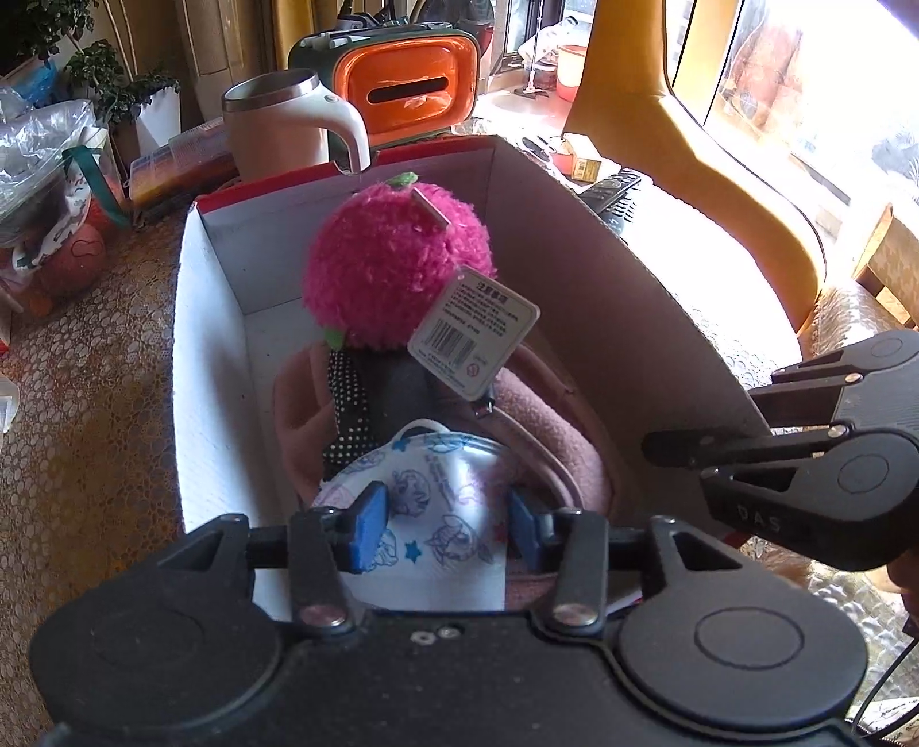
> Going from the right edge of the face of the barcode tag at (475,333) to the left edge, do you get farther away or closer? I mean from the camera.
farther away
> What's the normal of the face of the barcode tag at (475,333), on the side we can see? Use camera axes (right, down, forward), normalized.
(-0.43, -0.24, -0.87)
